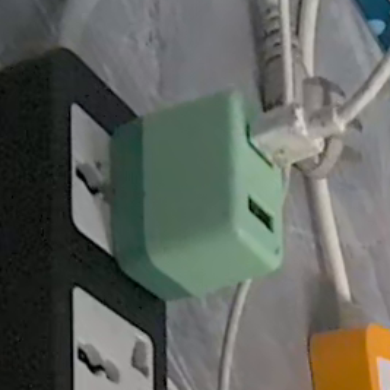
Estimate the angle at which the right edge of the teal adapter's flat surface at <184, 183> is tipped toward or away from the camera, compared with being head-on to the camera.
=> Toward by 36°.
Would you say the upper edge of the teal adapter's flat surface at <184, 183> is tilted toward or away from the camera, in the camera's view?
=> Away.
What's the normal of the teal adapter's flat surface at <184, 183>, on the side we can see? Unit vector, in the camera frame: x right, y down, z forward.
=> [-0.54, -0.34, -0.77]
